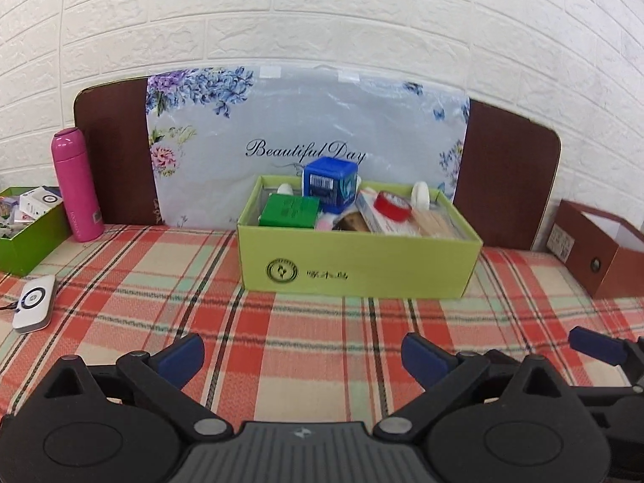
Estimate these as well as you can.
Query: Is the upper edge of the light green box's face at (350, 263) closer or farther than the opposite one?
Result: Closer.
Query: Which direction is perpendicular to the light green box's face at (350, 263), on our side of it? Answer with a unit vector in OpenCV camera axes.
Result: x=0.01, y=0.54, z=-0.84
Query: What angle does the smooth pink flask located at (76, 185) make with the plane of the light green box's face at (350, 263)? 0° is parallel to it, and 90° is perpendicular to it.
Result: 0 degrees.
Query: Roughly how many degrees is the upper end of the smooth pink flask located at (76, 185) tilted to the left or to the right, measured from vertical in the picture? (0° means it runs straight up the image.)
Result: 13 degrees to the left.
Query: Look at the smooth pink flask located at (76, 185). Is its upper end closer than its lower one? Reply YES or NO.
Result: YES
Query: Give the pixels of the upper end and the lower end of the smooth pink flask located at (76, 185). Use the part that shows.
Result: (65, 129) and (91, 240)
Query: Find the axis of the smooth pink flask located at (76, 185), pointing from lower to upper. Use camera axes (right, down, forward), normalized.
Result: x=0.10, y=-0.84, z=-0.54
